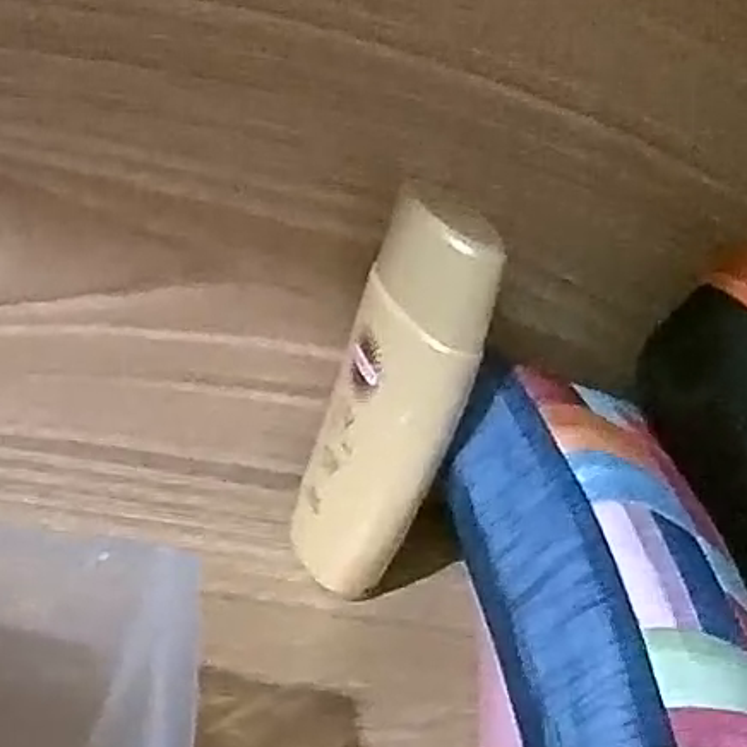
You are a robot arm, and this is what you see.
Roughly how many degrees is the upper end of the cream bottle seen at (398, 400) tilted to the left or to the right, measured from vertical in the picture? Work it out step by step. Ends: upper (454, 205); lower (324, 590)
Result: right by 19 degrees
